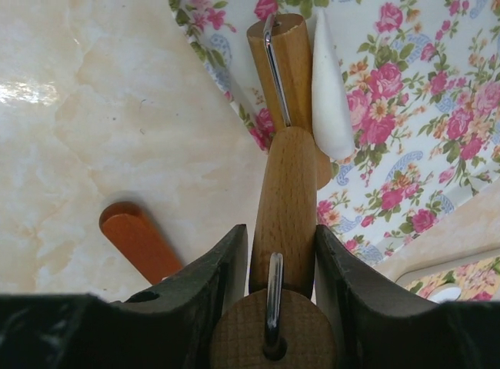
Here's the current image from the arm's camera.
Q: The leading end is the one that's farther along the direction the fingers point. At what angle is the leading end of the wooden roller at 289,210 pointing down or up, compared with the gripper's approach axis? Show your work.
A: Ends: upper 291,126; lower 286,296
Axis, lower to upper (right, down, forward): x=0.11, y=-0.70, z=0.71
Fingers: x=0.07, y=-0.76, z=0.65
Result: down by 5°
